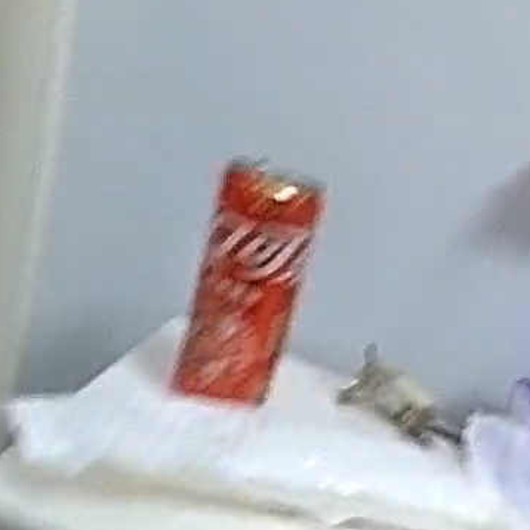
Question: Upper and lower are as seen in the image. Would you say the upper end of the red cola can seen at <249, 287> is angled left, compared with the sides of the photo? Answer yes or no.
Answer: No

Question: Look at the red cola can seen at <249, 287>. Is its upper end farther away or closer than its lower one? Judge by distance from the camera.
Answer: Closer

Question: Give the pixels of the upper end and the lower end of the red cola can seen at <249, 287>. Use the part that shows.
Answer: <279, 168> and <216, 405>

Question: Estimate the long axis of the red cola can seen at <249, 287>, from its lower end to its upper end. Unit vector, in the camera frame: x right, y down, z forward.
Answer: (0.28, -0.94, -0.19)

